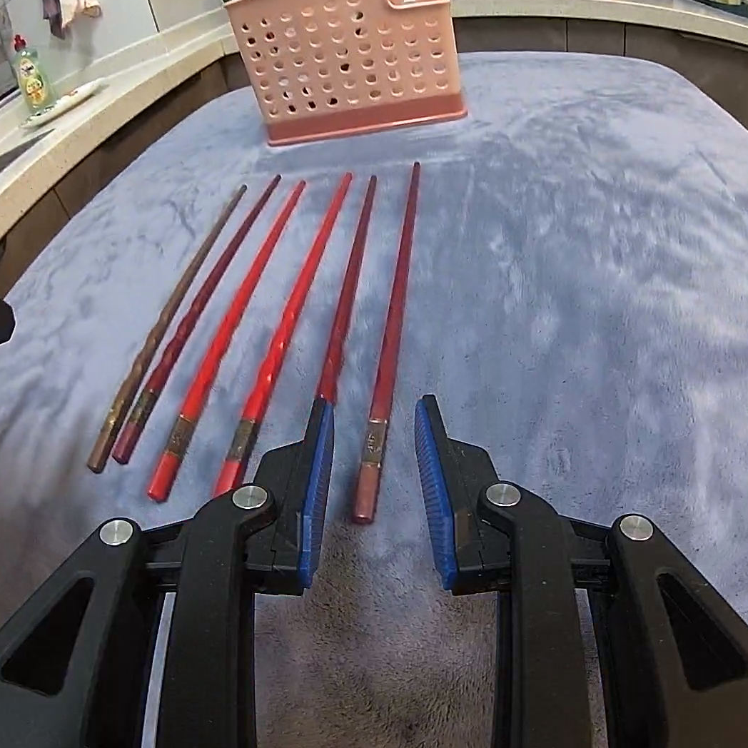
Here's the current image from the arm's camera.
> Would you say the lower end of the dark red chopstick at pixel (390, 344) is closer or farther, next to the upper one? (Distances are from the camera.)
closer
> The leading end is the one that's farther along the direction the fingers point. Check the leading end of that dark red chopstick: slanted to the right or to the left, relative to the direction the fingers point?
right
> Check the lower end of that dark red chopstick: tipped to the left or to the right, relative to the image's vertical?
left
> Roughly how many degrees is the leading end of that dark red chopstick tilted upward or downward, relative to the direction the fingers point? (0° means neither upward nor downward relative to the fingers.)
31° up
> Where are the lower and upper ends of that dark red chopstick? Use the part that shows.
(361, 524) and (417, 162)
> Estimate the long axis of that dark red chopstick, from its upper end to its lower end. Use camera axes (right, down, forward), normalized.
x=-0.14, y=0.81, z=-0.57
